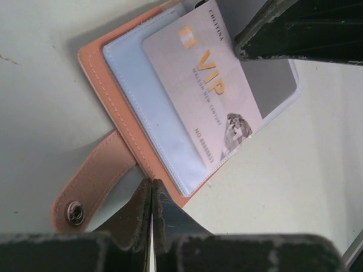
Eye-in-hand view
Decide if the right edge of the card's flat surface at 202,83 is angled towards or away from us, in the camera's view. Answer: Away.
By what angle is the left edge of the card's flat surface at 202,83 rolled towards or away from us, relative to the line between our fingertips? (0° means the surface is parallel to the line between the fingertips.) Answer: 28 degrees towards.
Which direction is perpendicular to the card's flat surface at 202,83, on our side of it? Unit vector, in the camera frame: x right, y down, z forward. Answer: x=0.55, y=0.07, z=-0.83
